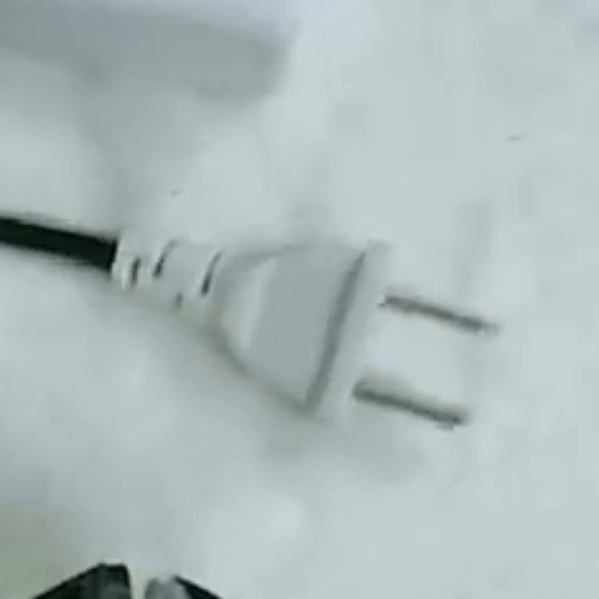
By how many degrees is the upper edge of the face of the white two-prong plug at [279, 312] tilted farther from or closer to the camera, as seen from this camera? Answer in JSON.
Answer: {"direction": "farther", "degrees": 13}
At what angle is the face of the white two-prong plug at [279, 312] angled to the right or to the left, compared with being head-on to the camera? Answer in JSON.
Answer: {"direction": "right", "degrees": 3}
